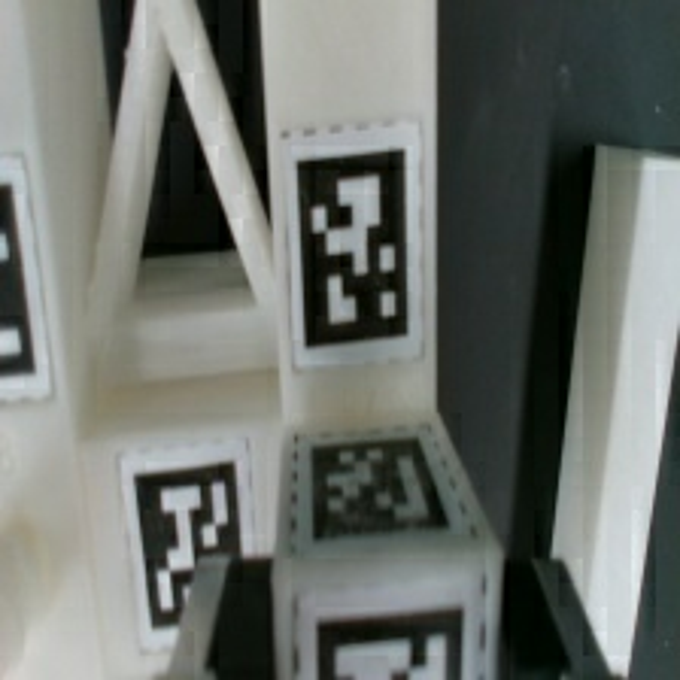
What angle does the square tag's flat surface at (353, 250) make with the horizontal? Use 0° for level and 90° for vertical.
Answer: 6°
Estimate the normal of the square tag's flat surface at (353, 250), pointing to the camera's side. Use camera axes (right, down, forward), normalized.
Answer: (-0.01, 0.20, -0.98)
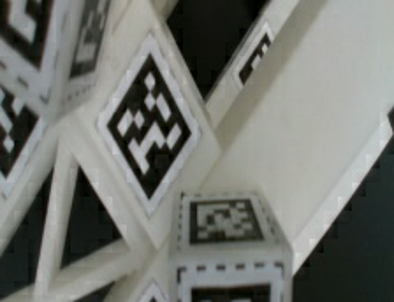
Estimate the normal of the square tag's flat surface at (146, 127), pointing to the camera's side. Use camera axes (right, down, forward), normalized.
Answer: (0.06, 0.20, -0.98)
